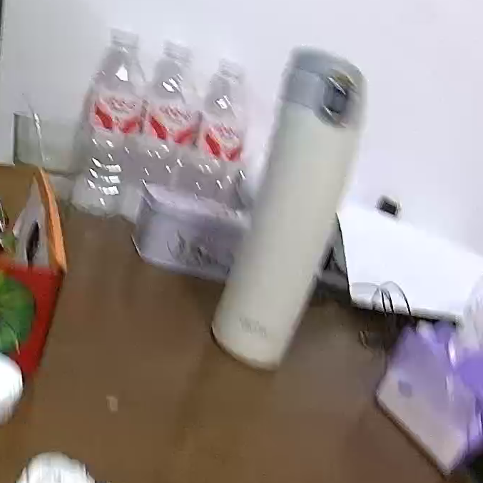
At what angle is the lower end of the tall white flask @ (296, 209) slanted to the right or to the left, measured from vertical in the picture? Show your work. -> Ends: lower (243, 361); upper (328, 54)
Result: left by 15°
